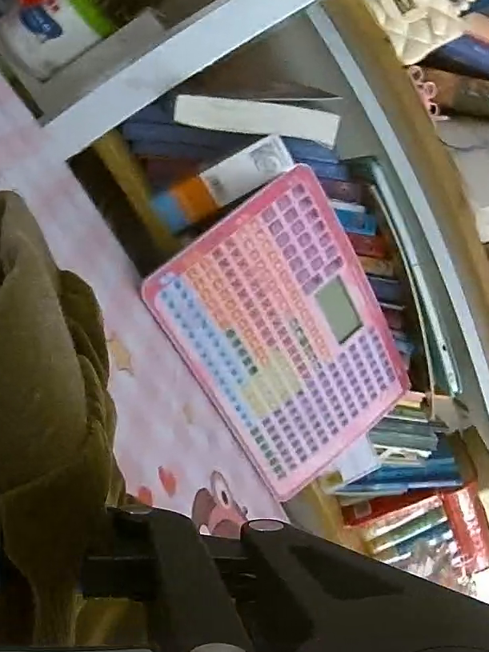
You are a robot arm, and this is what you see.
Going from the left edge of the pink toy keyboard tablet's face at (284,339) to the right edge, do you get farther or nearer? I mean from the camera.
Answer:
farther
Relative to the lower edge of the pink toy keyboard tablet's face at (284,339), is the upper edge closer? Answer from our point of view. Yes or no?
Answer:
yes
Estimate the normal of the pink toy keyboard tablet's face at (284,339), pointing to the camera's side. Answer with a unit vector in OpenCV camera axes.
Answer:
[0.45, 0.24, -0.86]
